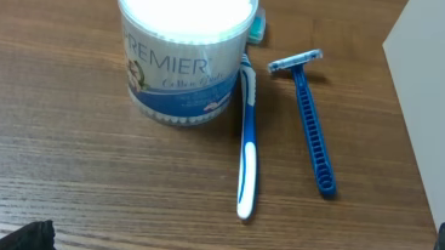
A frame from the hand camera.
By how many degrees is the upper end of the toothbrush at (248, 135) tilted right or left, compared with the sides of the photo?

0 deg.

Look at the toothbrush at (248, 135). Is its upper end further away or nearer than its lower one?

Further away.

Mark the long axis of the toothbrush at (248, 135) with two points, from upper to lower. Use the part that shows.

(248, 54) and (248, 220)

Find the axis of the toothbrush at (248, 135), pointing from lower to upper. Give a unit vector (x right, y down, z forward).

[0.04, -0.82, 0.57]

